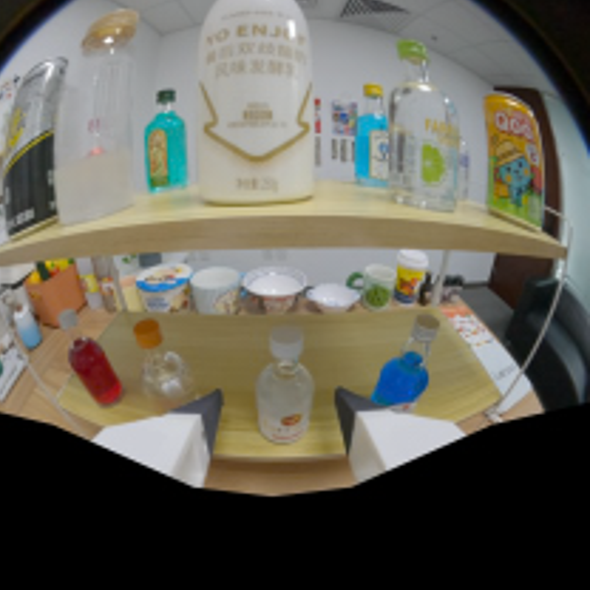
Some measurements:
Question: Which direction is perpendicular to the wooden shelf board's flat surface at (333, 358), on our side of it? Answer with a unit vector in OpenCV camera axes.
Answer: (0.02, -0.87, -0.49)

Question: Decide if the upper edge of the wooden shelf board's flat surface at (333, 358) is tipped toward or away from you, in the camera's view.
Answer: Away

